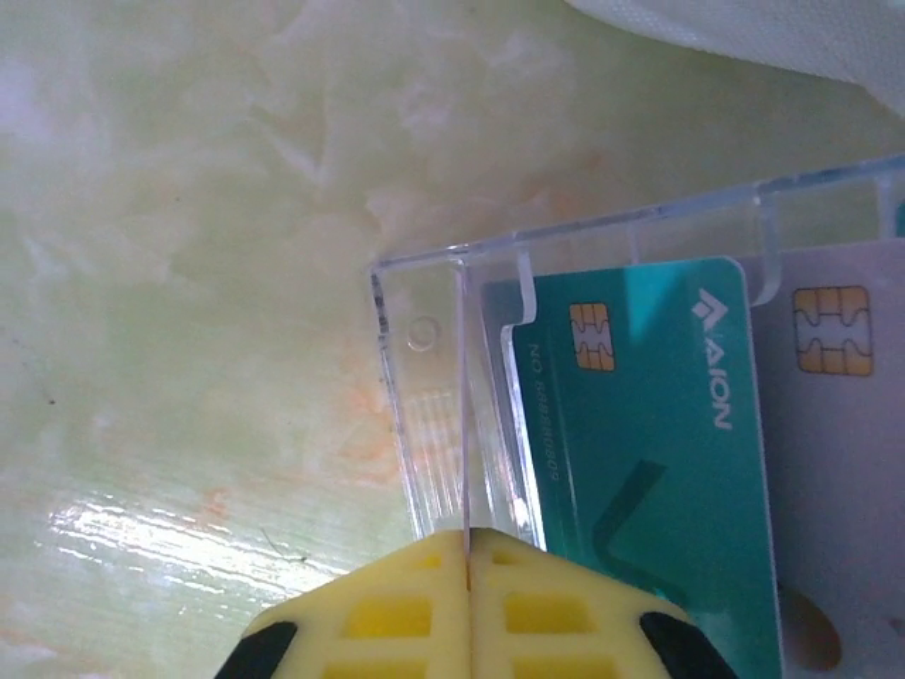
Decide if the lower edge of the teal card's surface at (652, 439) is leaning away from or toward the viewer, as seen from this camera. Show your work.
Normal (right, down, forward): [-0.83, 0.19, -0.52]
Result: Away
